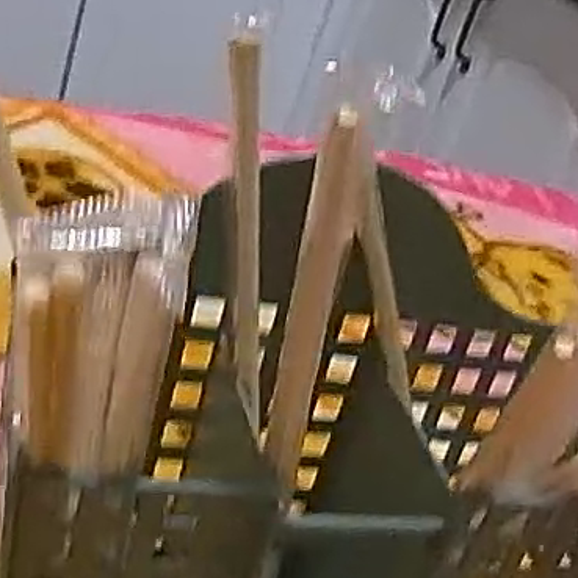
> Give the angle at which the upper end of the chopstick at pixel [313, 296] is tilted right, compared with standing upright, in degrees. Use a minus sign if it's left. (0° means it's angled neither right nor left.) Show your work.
Ends: upper [350, 106]; lower [274, 485]
Axis, lower to upper (right, down, forward): (0.15, -0.80, -0.59)
Up: (0.29, -0.82, -0.48)
Result: -7
